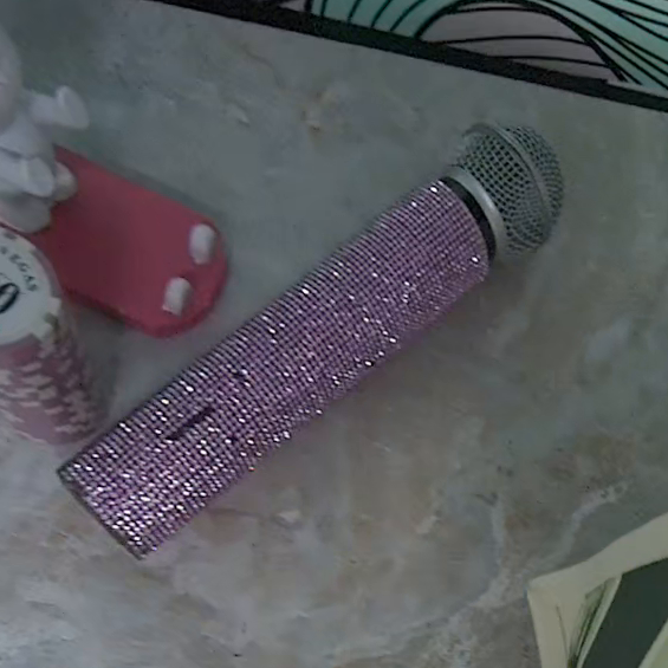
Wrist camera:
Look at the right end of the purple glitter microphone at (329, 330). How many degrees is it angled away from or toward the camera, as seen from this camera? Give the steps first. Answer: Ends: right (548, 146); left (100, 522)
Axis, left to right (right, down, forward): [0.74, -0.60, 0.30]
Result: 19 degrees away from the camera
